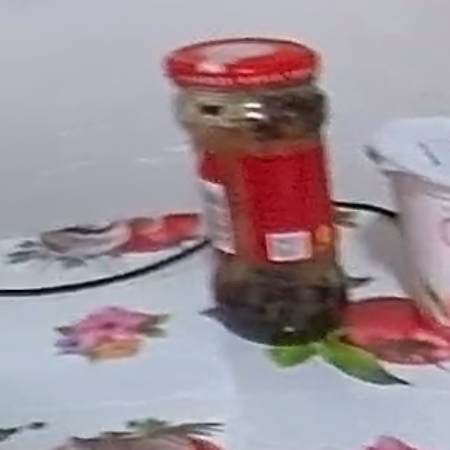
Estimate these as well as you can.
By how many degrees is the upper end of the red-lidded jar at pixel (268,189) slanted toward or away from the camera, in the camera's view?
Toward by 22°
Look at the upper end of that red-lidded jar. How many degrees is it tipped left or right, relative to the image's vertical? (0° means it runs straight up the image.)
Left by 6°
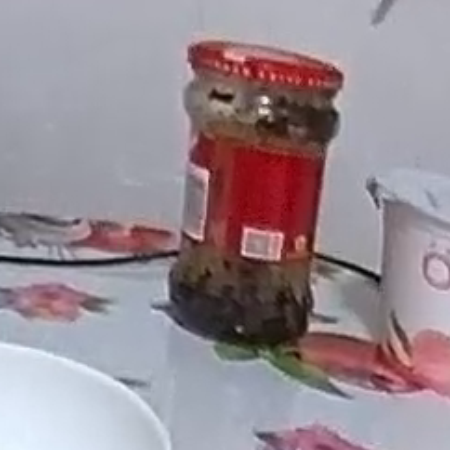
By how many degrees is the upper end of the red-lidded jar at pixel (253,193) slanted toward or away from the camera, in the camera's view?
Toward by 13°
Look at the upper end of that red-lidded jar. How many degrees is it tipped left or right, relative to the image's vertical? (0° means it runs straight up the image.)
Right by 5°
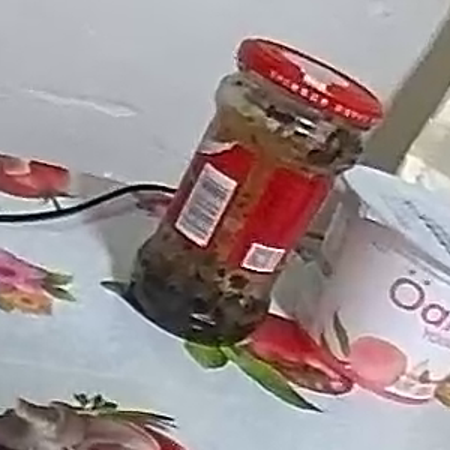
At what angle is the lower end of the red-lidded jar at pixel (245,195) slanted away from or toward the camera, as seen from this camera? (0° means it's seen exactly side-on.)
Away by 18°
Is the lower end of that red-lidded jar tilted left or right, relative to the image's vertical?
Left
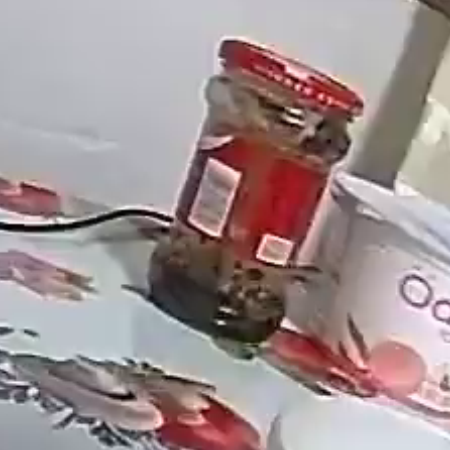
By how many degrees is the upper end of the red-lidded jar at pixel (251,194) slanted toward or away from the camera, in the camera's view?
Toward by 11°
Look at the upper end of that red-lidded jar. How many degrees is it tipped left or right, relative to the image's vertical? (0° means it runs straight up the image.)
Right by 17°
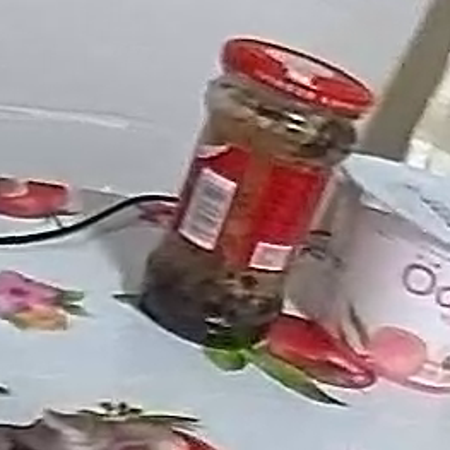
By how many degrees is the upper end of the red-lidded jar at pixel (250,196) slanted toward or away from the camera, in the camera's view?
Toward by 18°
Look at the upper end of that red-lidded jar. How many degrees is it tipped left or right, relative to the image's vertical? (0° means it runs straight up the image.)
Right by 21°
